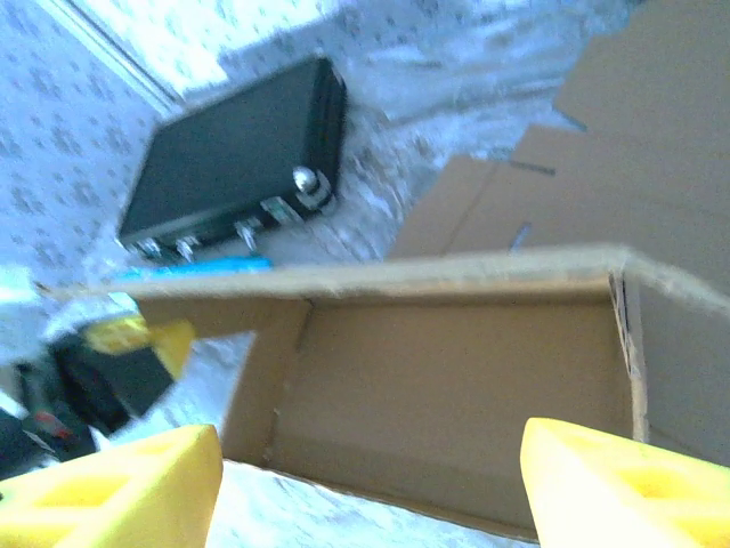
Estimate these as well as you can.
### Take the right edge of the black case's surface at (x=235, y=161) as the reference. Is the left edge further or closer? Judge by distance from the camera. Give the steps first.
Normal (right, down, forward): [-0.46, -0.42, -0.78]
Result: further

